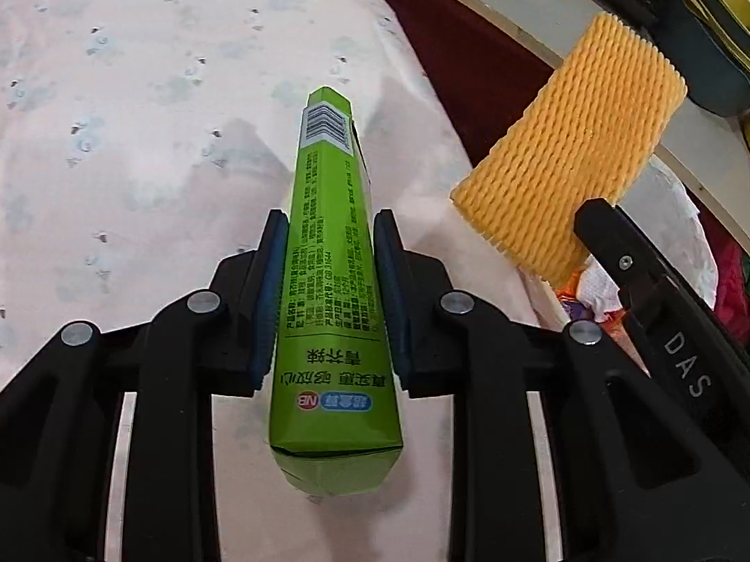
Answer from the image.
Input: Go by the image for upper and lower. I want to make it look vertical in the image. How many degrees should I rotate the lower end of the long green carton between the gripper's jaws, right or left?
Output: 0°
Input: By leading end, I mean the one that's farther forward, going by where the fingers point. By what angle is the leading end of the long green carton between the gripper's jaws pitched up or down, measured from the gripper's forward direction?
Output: up by 13°
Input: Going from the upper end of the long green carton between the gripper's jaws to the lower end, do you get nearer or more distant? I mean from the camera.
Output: nearer
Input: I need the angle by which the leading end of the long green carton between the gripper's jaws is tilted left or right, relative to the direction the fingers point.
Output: 0°
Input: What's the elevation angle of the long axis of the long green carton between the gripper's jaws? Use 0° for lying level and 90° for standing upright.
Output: 22°
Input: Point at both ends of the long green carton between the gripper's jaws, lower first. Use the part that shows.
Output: (332, 491) and (330, 87)
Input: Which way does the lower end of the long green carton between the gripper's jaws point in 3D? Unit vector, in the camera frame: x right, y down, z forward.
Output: [0.08, 0.78, -0.62]
